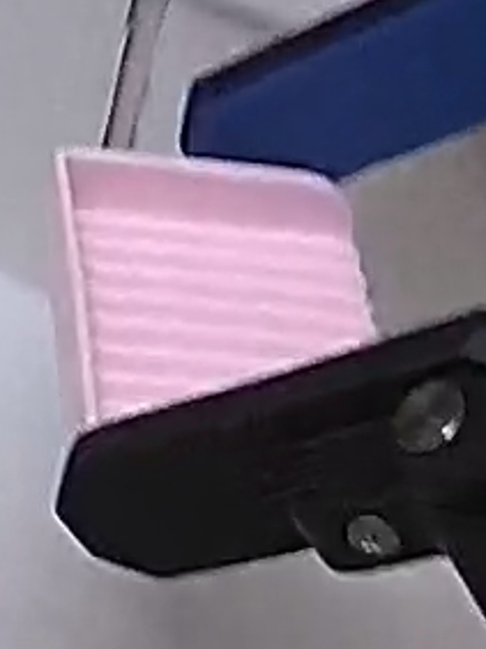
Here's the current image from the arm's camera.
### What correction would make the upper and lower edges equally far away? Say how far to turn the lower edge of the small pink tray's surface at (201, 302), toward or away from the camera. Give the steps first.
Normal (right, down, forward): [0.36, -0.56, -0.75]
Result: Turn it 37° away from the camera.

